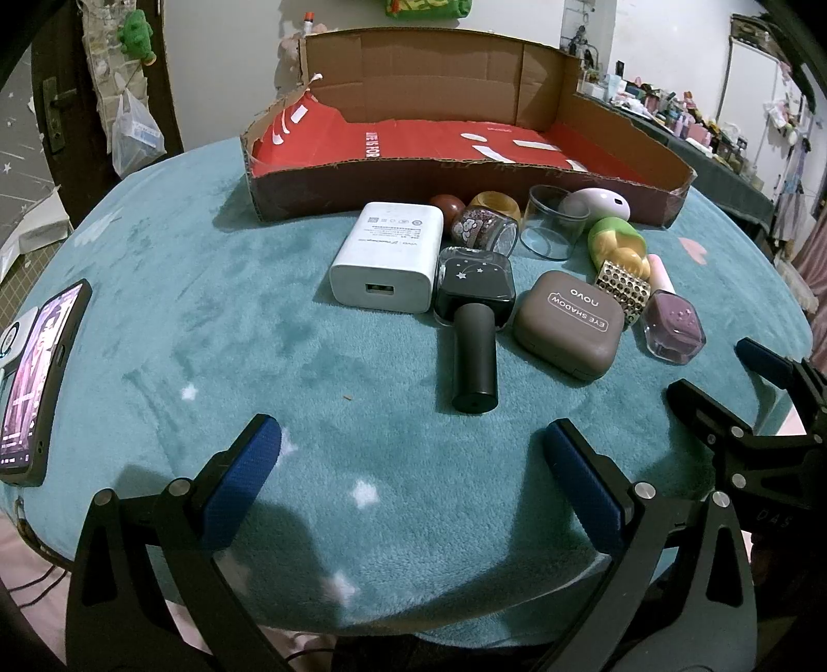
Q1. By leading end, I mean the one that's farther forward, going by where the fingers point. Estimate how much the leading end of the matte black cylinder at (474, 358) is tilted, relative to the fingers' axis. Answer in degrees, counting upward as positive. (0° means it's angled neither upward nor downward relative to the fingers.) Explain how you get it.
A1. Ends: upper (473, 303); lower (475, 413)
Axis, lower to upper (right, down, forward): [0.09, -0.82, 0.57]
Fingers: [-0.02, -0.28, 0.96]
Result: 39

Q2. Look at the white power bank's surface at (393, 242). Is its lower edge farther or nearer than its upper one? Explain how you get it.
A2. Normal (right, down, forward): [0.00, -0.62, -0.79]
Result: nearer

